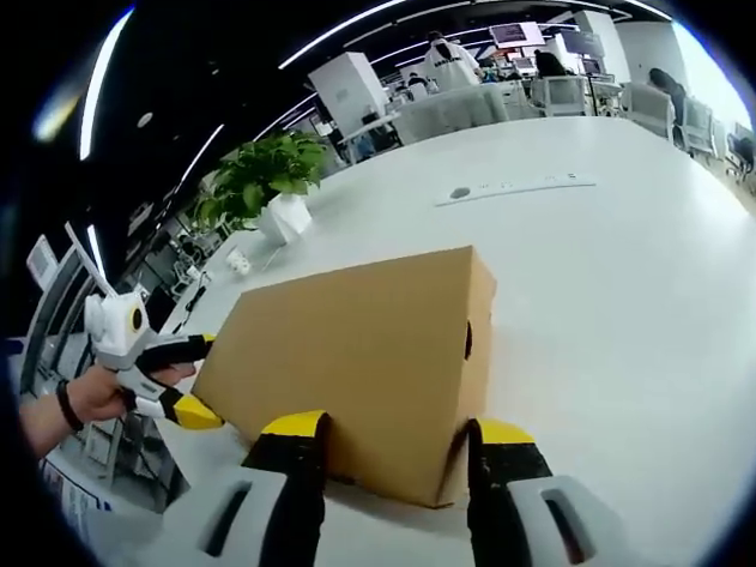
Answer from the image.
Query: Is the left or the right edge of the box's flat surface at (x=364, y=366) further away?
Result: left
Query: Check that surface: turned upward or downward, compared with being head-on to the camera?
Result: up
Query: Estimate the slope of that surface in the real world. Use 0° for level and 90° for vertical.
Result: 2°
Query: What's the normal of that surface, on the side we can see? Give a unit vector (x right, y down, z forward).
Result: [-0.45, -0.66, -0.60]
